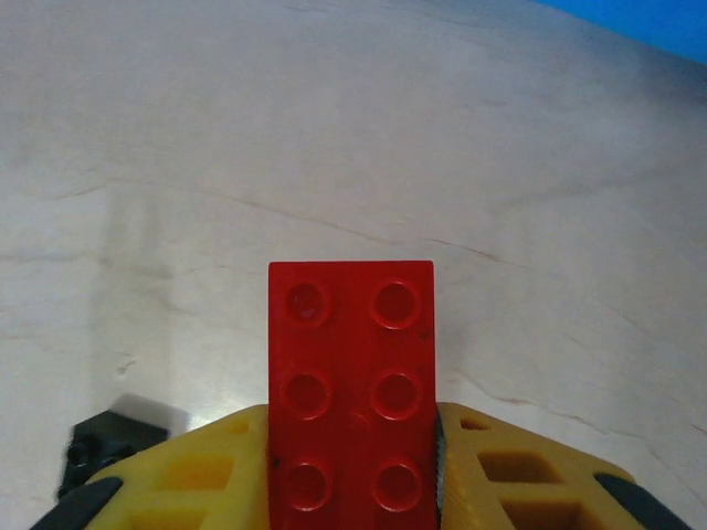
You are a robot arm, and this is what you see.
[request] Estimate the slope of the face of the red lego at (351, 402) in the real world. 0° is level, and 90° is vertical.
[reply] 8 deg
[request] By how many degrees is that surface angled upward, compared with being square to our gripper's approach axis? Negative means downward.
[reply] 30
